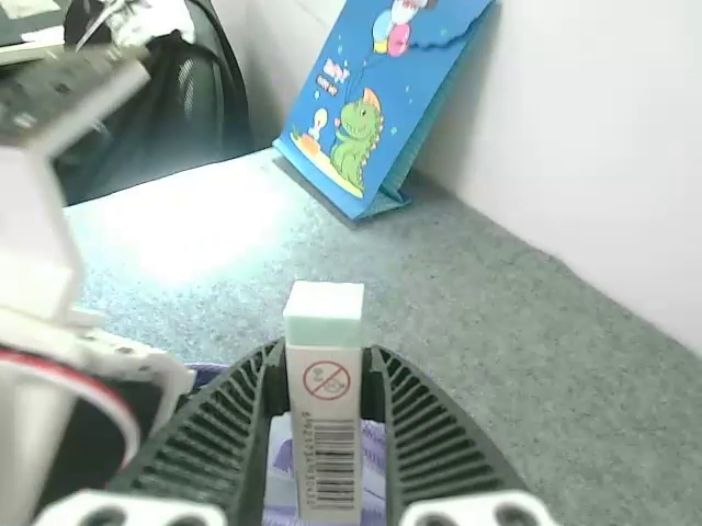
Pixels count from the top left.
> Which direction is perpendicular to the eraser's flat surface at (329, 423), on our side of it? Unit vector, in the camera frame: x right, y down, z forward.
[-0.05, 0.46, -0.89]
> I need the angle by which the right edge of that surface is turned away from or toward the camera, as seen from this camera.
6° toward the camera
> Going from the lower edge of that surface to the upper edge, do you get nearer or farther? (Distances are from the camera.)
nearer
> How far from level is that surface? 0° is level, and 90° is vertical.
75°
